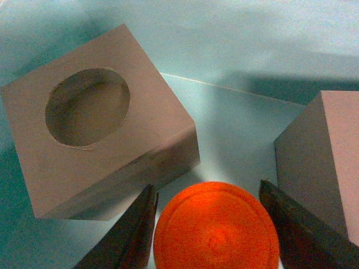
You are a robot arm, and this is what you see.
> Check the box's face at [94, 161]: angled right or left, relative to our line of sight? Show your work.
Normal (right, down, forward): (-0.11, -0.39, -0.91)
Result: Left
